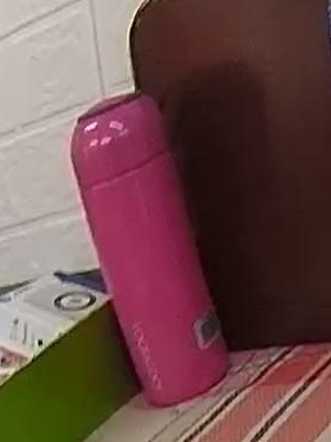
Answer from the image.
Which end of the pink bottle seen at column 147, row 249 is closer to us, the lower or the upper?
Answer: upper
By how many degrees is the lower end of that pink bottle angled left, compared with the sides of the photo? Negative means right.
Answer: -14
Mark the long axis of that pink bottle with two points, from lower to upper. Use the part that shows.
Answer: column 190, row 398 and column 115, row 97
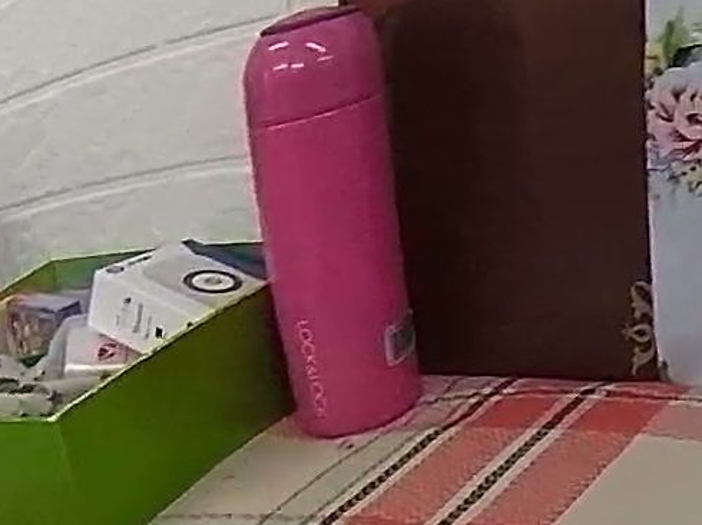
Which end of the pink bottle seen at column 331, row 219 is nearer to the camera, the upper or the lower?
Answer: upper
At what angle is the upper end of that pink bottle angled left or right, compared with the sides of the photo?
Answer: 7 deg left
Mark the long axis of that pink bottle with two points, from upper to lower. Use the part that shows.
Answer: column 315, row 9 and column 364, row 430
